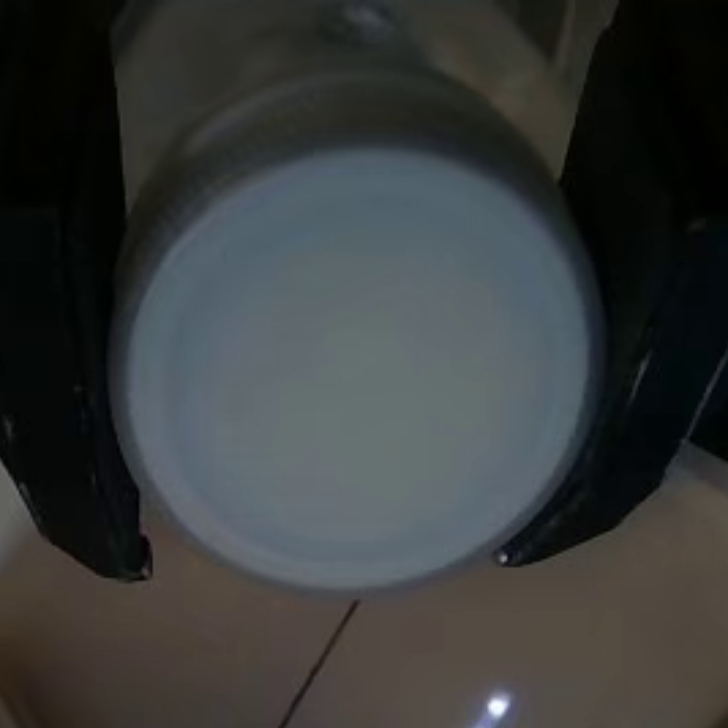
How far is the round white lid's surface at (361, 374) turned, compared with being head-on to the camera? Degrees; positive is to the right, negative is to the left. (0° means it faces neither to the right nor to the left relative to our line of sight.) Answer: 8
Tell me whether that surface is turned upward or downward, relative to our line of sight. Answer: Down
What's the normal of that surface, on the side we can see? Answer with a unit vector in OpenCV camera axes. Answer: [0.13, 0.38, -0.92]
